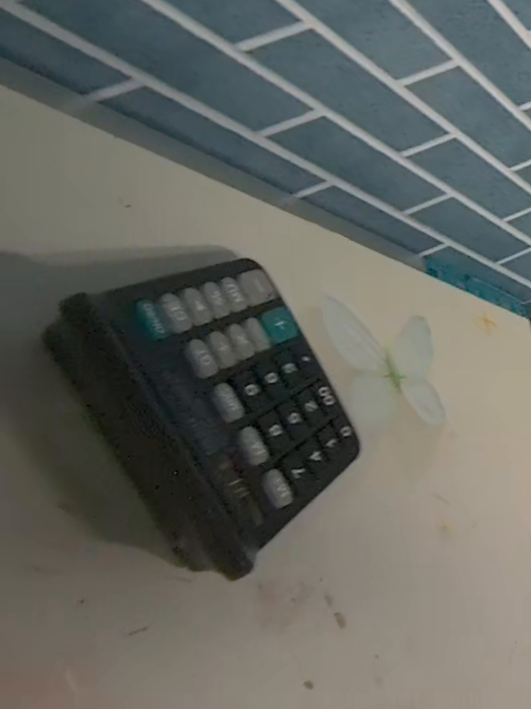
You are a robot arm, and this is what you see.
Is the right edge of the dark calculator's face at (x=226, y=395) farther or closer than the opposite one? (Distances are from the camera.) farther
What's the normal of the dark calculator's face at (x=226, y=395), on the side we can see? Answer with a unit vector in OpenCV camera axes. [0.80, -0.39, -0.45]
